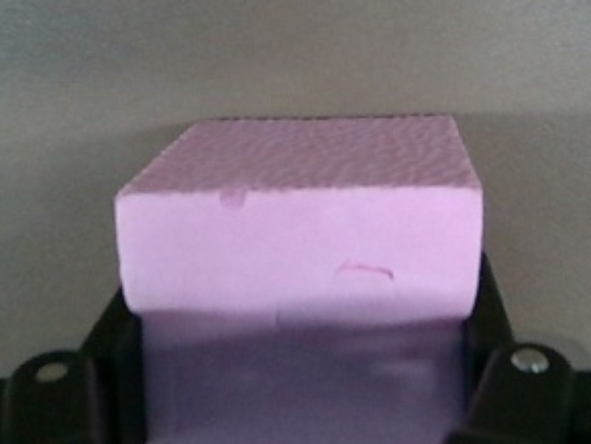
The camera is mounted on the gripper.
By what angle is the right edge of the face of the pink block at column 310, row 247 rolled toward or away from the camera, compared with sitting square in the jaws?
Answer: 0 degrees
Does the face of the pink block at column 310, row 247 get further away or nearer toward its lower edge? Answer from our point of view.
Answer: Further away
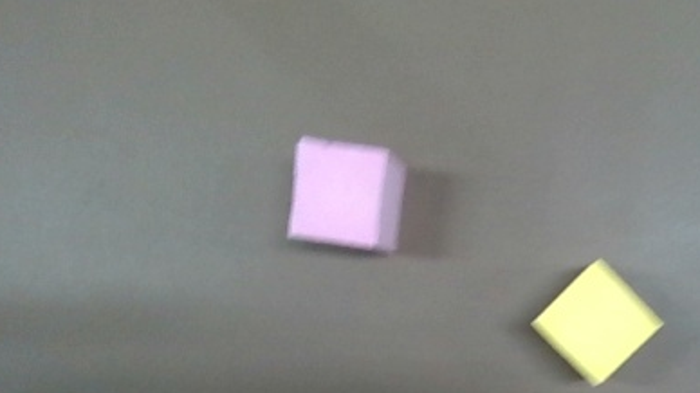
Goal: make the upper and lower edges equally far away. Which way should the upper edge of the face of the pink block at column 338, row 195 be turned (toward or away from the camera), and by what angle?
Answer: Turn it toward the camera by 8 degrees
